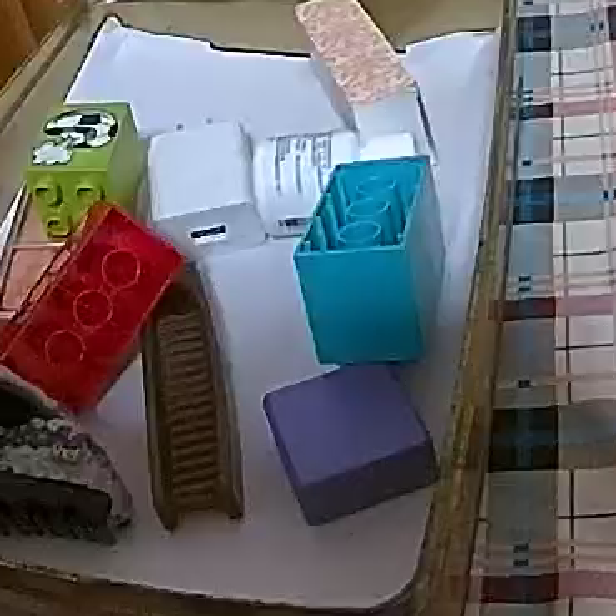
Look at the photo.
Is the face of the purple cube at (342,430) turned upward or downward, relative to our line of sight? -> Up.
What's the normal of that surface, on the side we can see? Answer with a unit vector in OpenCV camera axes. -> [-0.19, -0.70, -0.69]
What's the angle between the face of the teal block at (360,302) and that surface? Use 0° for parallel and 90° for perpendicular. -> 77 degrees.
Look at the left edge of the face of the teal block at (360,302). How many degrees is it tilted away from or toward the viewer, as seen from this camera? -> 8 degrees away.
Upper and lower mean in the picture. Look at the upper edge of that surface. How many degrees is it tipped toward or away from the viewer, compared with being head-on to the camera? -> 32 degrees toward.
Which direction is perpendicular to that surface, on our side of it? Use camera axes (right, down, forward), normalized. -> [-0.17, 0.53, -0.83]
